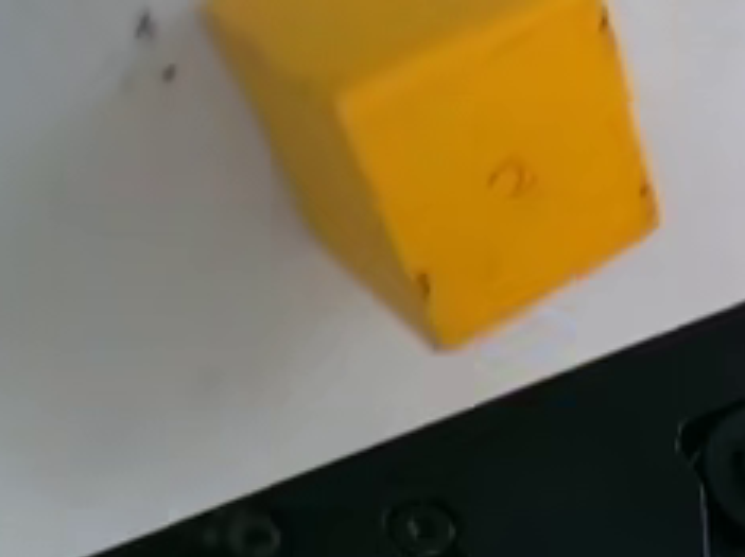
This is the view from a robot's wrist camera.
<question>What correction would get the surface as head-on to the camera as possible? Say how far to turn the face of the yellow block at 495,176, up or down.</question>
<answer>turn it up by 24°</answer>
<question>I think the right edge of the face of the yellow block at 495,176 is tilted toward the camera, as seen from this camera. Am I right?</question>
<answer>no</answer>
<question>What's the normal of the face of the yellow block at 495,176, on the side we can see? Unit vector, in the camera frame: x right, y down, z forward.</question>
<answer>(0.43, 0.39, -0.81)</answer>
